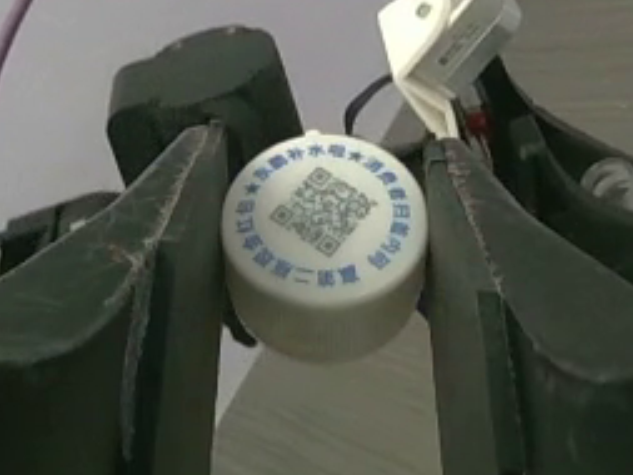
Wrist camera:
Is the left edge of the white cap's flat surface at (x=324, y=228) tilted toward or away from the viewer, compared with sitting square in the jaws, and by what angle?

Toward by 1 degree.

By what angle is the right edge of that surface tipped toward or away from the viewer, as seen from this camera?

Away by 1 degree.

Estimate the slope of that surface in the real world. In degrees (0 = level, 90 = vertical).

44 degrees.

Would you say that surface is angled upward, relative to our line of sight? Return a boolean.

True

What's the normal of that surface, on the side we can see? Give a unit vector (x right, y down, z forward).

(0.01, -0.56, -0.83)

